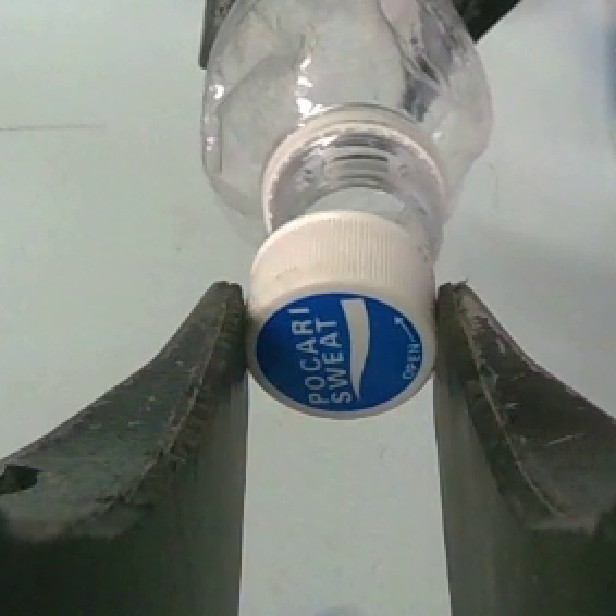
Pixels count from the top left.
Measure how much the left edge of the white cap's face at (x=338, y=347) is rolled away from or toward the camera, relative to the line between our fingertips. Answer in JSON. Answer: {"direction": "away", "degrees": 2}
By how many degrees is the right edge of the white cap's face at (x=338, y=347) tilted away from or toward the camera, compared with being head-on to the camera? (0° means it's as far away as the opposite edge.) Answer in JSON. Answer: {"direction": "toward", "degrees": 3}
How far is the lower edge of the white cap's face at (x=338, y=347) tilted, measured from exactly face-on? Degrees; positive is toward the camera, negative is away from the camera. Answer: -39
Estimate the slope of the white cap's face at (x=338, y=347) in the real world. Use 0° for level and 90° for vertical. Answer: 58°
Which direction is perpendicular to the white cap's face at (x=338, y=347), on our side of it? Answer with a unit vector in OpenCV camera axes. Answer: (-0.07, 0.60, -0.80)
